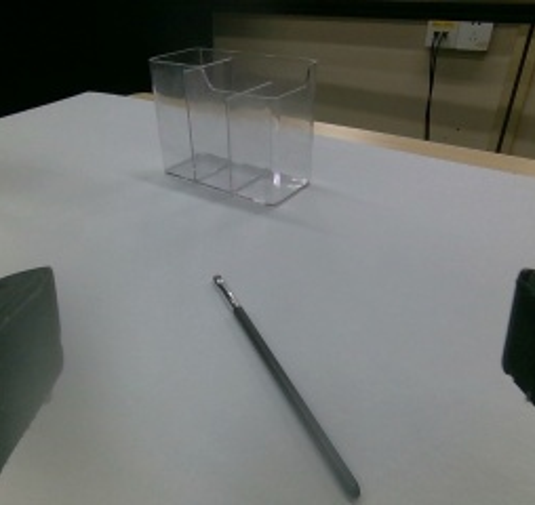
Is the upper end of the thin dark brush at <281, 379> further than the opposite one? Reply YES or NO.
YES

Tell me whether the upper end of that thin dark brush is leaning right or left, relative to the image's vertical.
Left.

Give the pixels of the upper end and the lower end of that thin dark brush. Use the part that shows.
<215, 275> and <357, 498>

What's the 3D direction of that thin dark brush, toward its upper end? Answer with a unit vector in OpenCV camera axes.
(-0.43, -0.51, 0.74)

